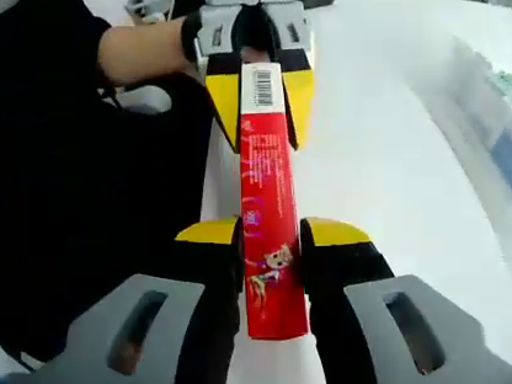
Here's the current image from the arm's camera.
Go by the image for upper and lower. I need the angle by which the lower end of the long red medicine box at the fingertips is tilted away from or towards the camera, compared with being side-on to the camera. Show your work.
Ends: lower (277, 339); upper (261, 63)
Axis, upper to lower (right, down, forward): [0.03, 0.94, -0.35]
Result: towards by 24 deg
